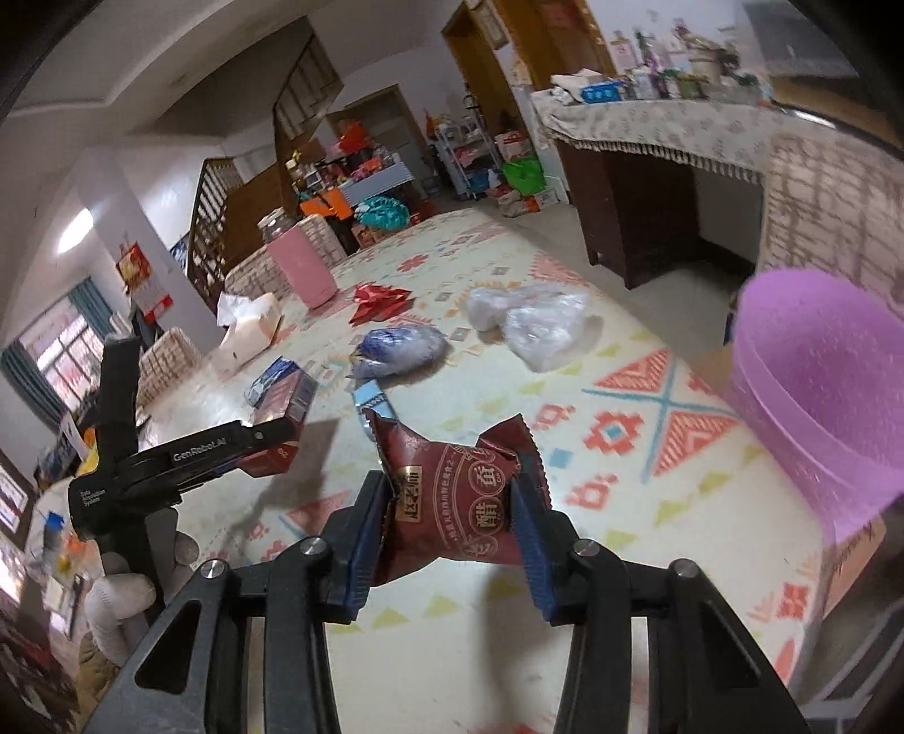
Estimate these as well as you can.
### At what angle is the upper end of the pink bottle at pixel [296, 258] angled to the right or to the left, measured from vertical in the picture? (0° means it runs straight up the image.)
33° left.

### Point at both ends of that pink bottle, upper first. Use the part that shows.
[268, 214] and [325, 302]

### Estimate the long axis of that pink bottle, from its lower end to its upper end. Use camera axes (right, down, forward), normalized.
(-0.39, -0.73, -0.56)

